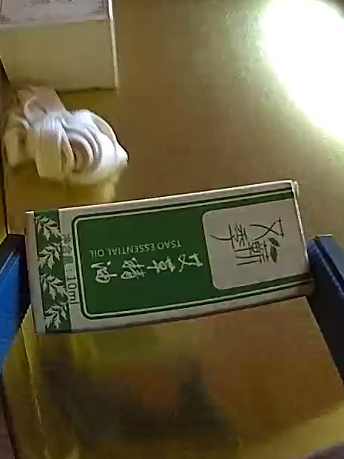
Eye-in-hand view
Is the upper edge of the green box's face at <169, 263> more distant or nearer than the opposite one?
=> more distant
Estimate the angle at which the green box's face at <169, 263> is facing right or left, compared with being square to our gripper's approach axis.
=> 0 degrees
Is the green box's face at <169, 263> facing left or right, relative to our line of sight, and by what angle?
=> right by 1 degree
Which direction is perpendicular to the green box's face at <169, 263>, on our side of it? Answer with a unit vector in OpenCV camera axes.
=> [0.02, -0.25, -0.97]
